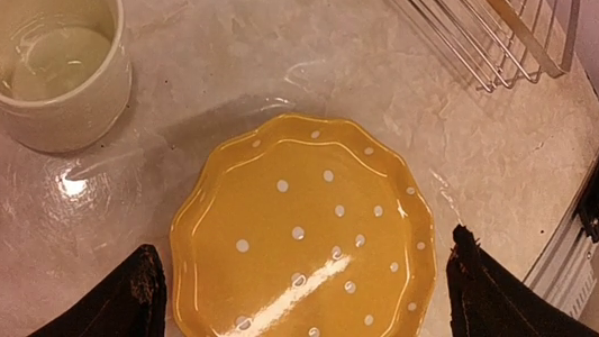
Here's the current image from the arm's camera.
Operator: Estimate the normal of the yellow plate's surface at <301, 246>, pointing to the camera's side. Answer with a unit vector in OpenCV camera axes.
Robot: [0.48, -0.16, -0.86]
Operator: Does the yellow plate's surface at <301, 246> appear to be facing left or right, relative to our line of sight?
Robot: right
